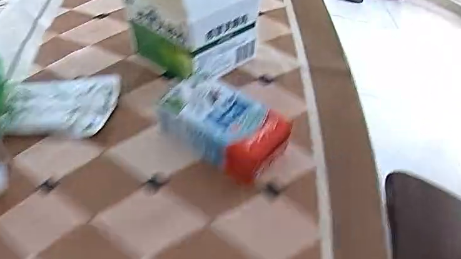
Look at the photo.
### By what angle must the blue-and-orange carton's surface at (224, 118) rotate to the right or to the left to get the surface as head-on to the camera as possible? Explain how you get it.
Normal (right, down, forward): [0.05, -0.63, -0.78]
Result: Turn it 3° to the left

